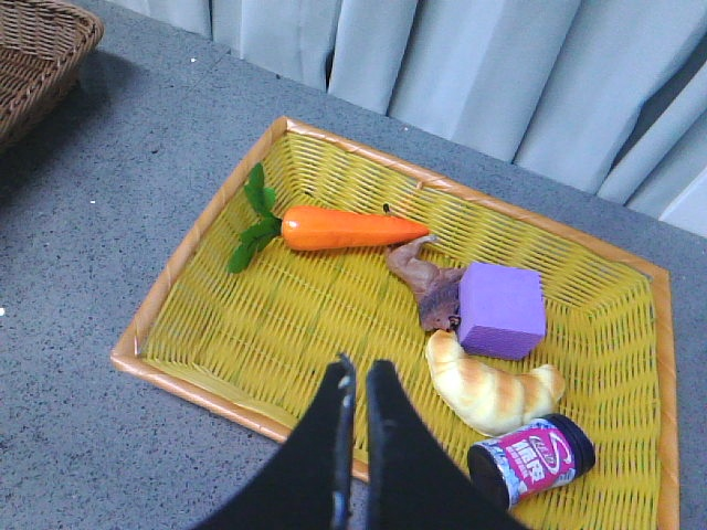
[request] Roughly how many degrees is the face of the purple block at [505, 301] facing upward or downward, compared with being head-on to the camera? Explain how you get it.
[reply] Normal (right, down, forward): [0.11, -0.54, -0.84]
Result: 31° up.
